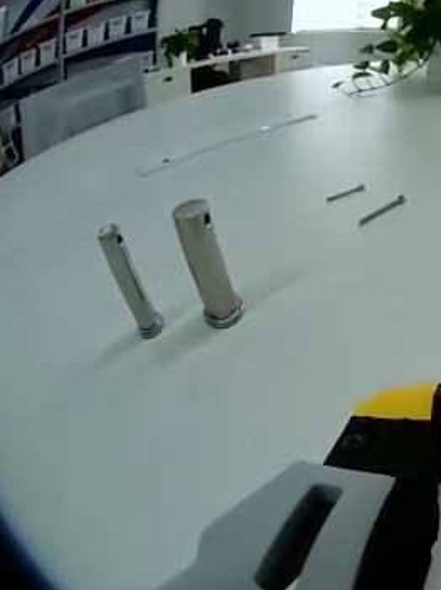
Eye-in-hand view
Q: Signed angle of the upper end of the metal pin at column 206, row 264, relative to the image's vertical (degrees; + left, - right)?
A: 19
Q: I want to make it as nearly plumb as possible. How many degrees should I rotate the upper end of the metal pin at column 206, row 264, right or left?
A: Turn it 1° right
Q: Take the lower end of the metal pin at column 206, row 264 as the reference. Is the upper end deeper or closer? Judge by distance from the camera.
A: Closer
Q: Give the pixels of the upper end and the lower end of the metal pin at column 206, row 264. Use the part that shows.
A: column 188, row 201 and column 231, row 325
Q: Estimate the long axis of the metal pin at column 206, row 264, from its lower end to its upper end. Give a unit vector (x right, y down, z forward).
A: x=-0.30, y=-0.74, z=-0.60
